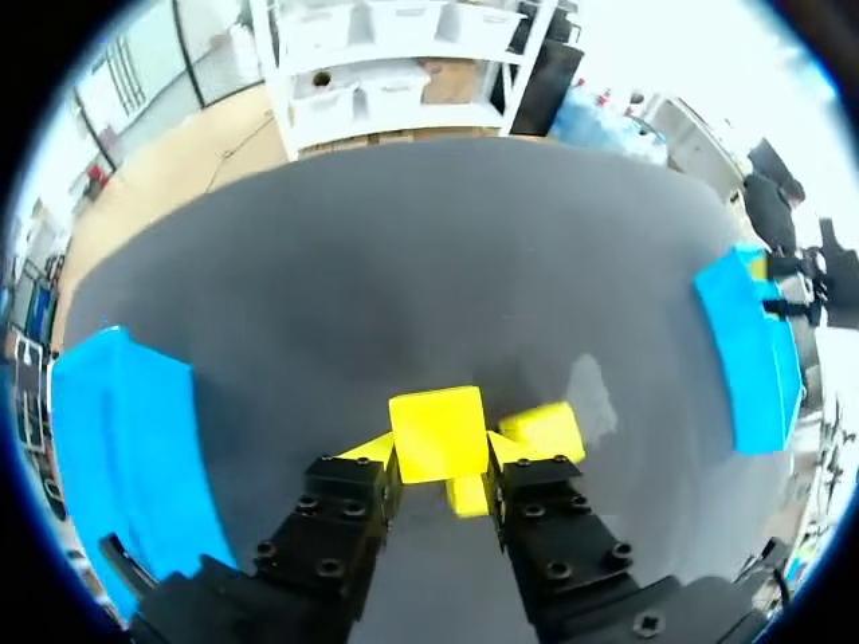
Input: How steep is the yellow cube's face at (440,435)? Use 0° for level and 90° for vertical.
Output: 5°
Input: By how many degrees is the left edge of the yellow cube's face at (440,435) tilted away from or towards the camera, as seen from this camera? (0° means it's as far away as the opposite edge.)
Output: towards the camera by 3°
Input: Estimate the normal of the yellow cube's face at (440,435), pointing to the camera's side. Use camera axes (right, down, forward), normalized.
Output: [0.01, -0.29, -0.96]
